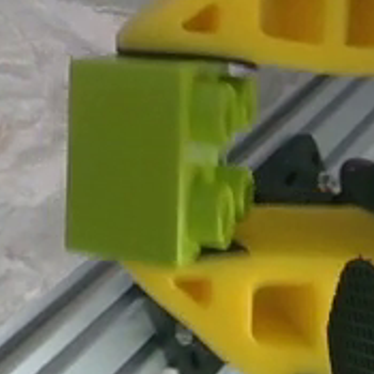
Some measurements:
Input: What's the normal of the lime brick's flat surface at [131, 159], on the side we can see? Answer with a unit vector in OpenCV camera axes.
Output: [-0.24, 0.21, -0.95]
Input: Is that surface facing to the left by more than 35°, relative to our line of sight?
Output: No
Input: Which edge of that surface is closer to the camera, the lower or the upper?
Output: Upper
